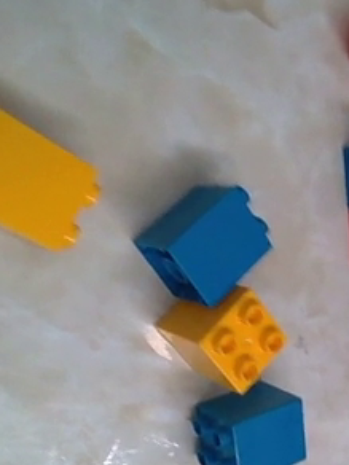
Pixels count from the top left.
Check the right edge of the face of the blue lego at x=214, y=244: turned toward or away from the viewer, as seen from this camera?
away
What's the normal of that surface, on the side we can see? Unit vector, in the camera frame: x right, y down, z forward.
(0.45, 0.06, -0.89)
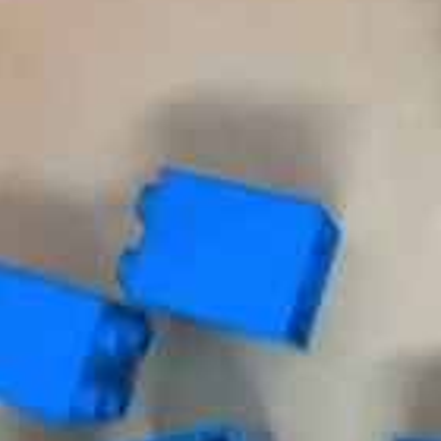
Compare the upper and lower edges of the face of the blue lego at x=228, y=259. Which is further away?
upper
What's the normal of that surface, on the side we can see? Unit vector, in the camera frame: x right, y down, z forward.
(-0.23, -0.17, -0.96)
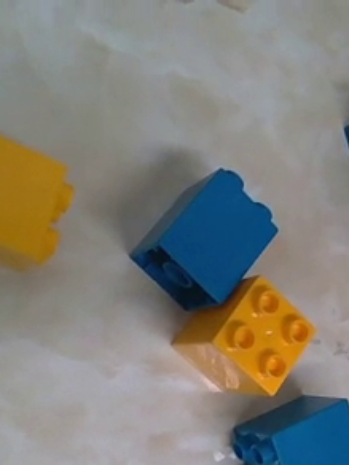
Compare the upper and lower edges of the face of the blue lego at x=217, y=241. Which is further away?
upper
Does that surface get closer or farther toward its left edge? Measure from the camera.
closer
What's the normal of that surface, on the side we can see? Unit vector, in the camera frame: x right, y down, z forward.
(0.36, -0.20, -0.91)
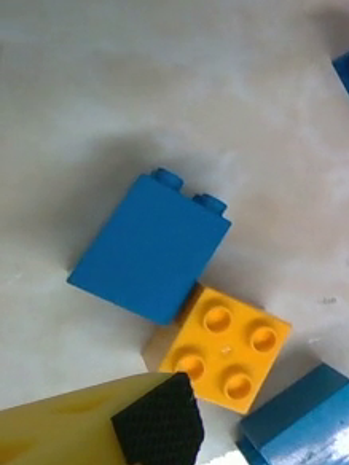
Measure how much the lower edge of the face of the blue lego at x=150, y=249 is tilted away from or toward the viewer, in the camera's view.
3° away
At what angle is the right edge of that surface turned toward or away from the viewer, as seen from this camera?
4° away
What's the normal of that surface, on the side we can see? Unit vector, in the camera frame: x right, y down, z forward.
(0.10, 0.03, -0.99)
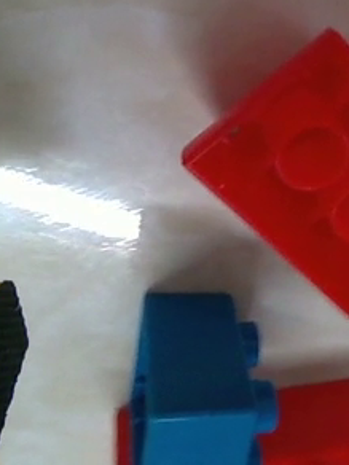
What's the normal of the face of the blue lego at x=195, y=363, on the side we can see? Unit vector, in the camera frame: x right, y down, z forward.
(0.09, -0.80, -0.59)
